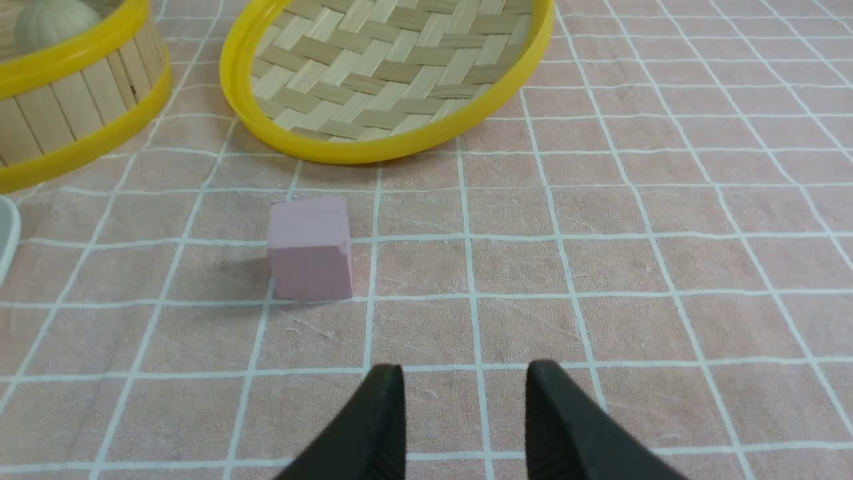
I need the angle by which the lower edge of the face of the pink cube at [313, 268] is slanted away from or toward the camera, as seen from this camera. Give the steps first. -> Normal (right, down, forward): [0.05, 0.68, -0.73]
Result: Away by 46 degrees
